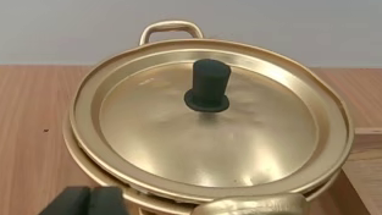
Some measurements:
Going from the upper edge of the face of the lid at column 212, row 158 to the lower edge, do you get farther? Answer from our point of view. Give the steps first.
Normal (right, down, forward): x=0.09, y=-0.83, z=-0.55
Result: Nope.
